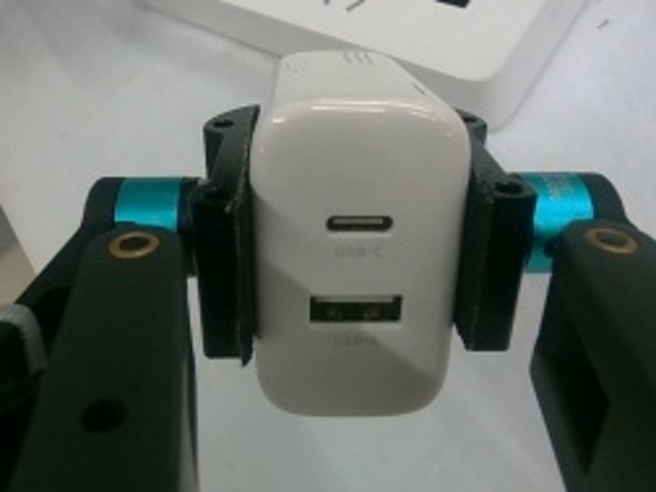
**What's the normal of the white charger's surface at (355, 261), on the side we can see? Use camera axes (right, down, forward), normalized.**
x=0.03, y=0.40, z=-0.92

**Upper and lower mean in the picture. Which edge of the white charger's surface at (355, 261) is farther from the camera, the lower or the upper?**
Lower.

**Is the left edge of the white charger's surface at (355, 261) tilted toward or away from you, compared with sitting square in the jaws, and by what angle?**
2° away.

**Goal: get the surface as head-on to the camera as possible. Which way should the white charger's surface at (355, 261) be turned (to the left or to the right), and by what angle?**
Turn it 5° left.

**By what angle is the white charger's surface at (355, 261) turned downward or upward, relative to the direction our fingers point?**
1° up.

